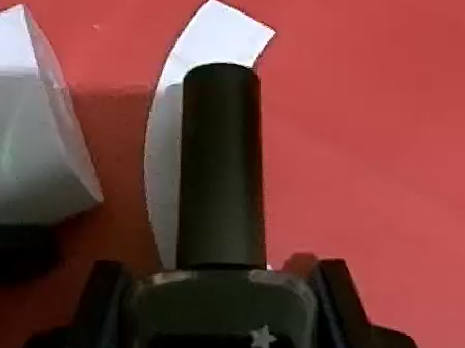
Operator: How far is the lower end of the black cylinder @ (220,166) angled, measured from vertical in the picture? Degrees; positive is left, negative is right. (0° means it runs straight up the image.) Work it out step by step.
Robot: Ends: lower (218,268); upper (222,64)
Result: 1
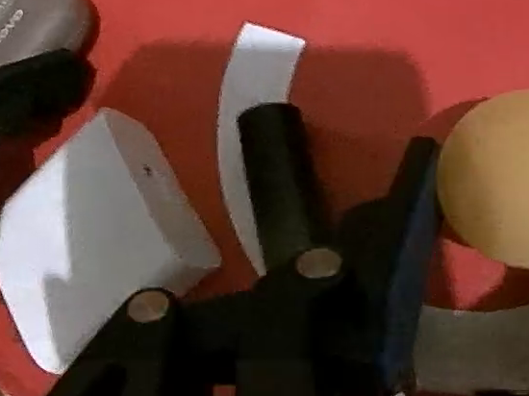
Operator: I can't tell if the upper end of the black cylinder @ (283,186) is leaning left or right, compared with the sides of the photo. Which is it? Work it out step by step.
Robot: Ends: upper (269,102); lower (301,268)
Result: left
